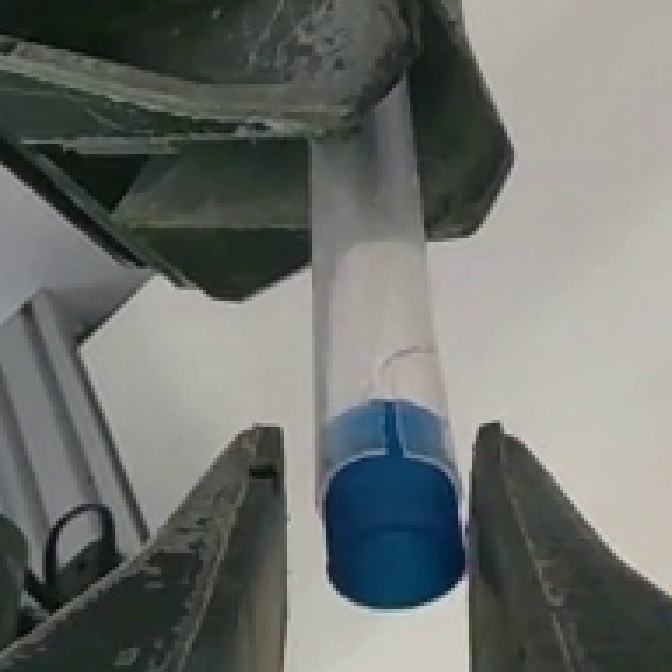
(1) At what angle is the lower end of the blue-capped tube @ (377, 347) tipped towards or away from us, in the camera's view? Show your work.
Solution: Ends: lower (399, 605); upper (356, 92)
Axis, upper to lower (right, down, forward): (0.04, 0.67, -0.75)
Result: Towards us by 49 deg.
